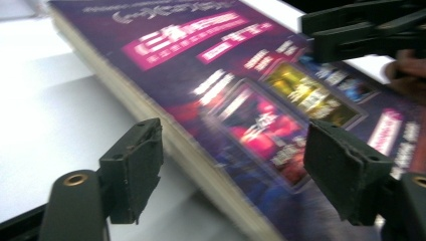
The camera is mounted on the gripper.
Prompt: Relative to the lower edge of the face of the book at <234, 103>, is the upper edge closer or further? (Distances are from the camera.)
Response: further

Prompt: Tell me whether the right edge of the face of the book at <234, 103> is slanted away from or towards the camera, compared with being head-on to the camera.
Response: away

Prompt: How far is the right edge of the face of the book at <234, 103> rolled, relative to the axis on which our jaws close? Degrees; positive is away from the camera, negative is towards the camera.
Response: 12

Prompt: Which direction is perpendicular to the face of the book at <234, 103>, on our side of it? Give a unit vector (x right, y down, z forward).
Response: [0.20, -0.63, -0.75]

